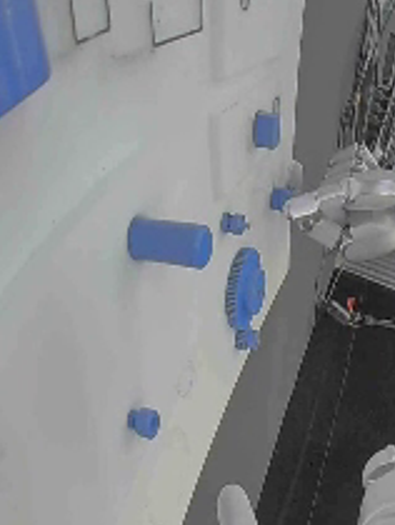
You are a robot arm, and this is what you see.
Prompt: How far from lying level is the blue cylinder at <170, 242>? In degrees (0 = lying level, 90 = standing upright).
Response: 88 degrees

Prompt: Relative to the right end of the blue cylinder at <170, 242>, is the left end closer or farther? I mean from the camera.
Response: farther

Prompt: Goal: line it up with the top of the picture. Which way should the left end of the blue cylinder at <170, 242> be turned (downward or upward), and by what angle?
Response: turn it downward by 7 degrees

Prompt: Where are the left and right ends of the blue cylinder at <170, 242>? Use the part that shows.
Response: <127, 238> and <212, 248>

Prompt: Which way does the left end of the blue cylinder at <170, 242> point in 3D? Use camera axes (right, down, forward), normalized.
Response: [-0.87, -0.14, 0.47]

